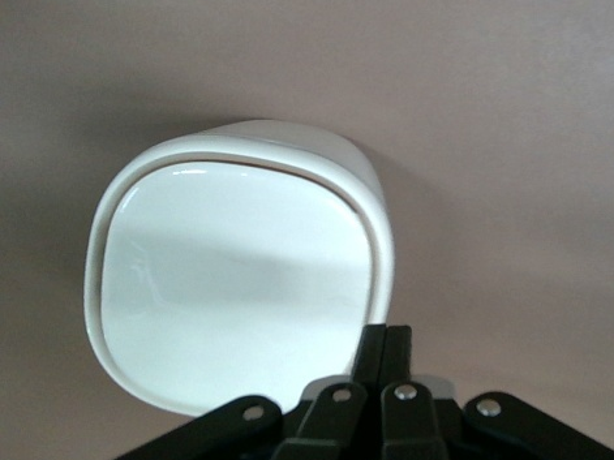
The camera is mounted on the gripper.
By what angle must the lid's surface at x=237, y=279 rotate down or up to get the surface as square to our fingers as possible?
Turn it 6° up.
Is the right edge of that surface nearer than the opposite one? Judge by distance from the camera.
Yep.
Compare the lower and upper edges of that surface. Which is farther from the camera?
Lower.
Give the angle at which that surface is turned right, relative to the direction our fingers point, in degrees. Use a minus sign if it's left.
5
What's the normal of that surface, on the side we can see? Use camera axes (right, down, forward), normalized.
x=-0.14, y=0.35, z=-0.93
